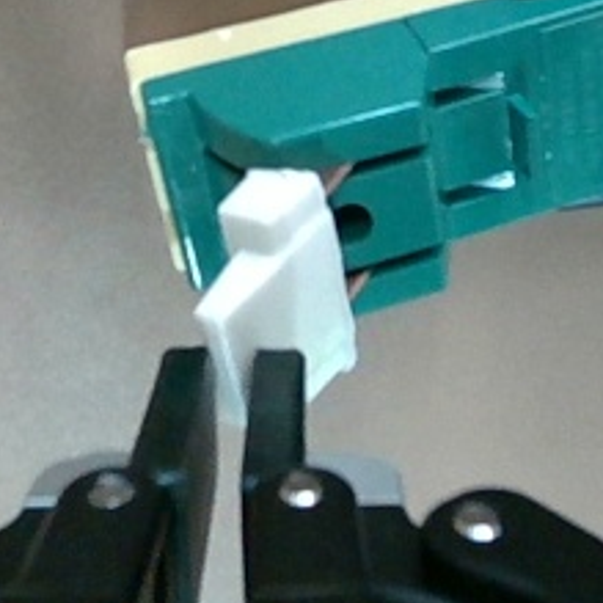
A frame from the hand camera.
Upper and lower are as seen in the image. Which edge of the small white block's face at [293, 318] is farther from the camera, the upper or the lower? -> The lower edge.
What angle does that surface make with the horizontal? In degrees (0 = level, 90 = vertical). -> 44°.
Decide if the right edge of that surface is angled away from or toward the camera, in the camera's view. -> Away from the camera.
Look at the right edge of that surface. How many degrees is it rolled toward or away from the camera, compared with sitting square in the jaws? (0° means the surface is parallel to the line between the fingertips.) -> Away from the camera by 52°.
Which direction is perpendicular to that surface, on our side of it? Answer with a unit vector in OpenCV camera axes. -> (0.79, 0.13, -0.59)
